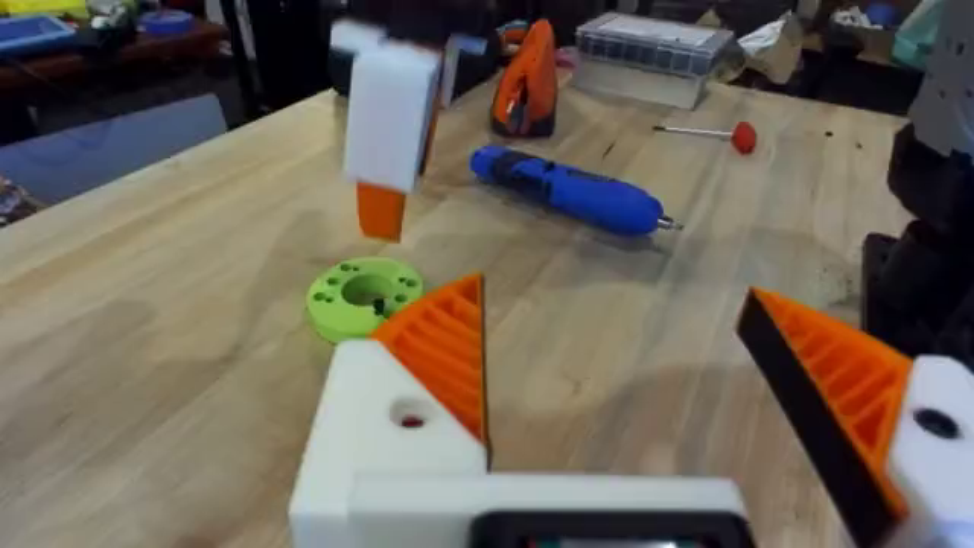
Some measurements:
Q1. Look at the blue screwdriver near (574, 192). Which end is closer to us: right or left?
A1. The right end.

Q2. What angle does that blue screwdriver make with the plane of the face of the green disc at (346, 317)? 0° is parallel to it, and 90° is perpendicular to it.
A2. 1°.

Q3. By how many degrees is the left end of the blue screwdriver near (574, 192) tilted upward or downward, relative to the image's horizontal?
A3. Upward by 19°.

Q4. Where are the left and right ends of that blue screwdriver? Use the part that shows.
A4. (471, 156) and (681, 229)

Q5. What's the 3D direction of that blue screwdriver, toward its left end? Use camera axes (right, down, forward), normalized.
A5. [-0.80, -0.37, 0.47]

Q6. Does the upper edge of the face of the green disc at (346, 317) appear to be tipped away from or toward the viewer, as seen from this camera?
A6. Away from the viewer.

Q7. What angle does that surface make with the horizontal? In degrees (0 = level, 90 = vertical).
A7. 1°.

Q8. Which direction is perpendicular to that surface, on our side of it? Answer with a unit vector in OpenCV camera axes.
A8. [0.01, -0.78, -0.62]

